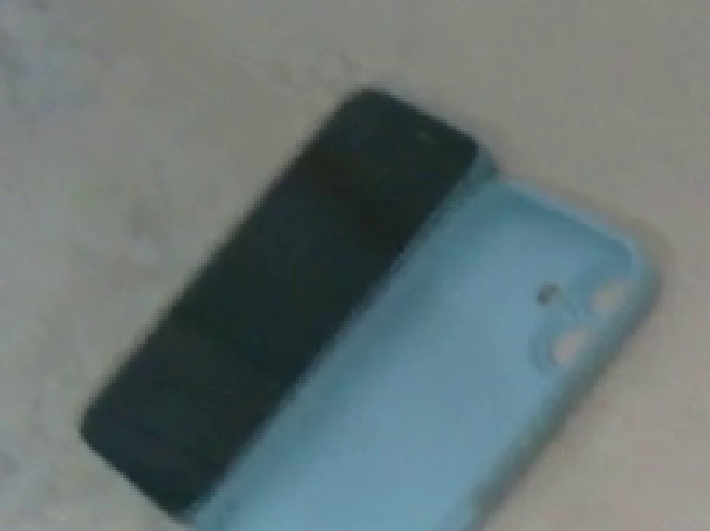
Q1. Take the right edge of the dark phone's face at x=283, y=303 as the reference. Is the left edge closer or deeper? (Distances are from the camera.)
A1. deeper

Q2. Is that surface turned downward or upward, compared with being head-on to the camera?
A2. up

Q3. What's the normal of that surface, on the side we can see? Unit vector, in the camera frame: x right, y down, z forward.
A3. x=-0.59, y=-0.54, z=-0.61

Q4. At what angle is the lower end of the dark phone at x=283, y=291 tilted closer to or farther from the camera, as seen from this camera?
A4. 1 degree closer

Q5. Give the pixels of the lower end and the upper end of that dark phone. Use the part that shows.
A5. x=121, y=482 and x=438, y=108

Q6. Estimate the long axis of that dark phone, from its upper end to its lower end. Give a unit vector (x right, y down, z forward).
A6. x=-0.63, y=0.77, z=-0.07

